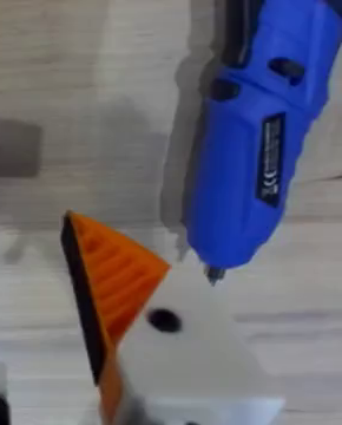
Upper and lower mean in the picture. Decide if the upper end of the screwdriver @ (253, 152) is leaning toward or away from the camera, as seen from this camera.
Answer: toward the camera
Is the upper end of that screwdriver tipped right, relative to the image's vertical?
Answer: yes
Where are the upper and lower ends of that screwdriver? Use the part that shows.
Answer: (301, 0) and (211, 283)
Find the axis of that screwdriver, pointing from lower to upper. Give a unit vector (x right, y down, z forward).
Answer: [0.19, -0.88, -0.42]
